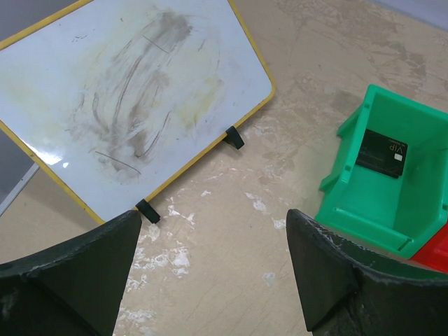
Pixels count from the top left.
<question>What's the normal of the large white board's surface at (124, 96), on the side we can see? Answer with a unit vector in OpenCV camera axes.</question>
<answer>(0.44, 0.12, -0.89)</answer>
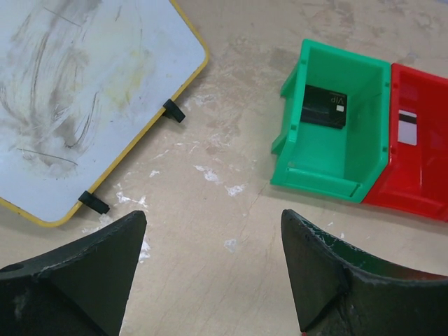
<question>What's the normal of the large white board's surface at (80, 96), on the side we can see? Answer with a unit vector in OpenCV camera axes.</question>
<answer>(0.57, 0.12, -0.81)</answer>
